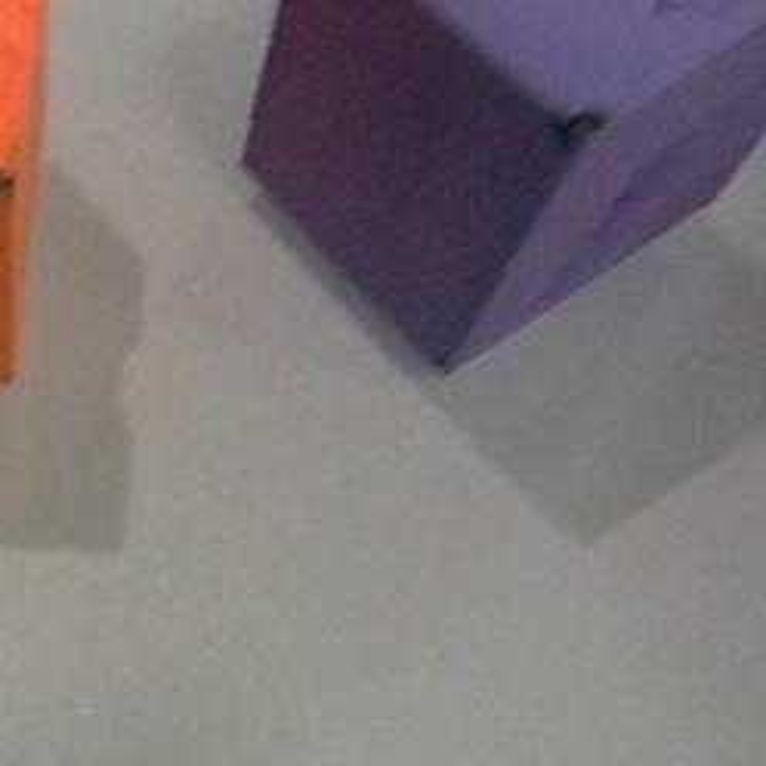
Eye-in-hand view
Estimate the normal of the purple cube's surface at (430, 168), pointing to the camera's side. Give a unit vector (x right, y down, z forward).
[-0.71, 0.48, -0.52]

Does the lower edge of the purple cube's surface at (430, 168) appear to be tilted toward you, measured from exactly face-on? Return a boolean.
false

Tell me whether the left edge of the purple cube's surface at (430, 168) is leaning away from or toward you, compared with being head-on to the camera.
away

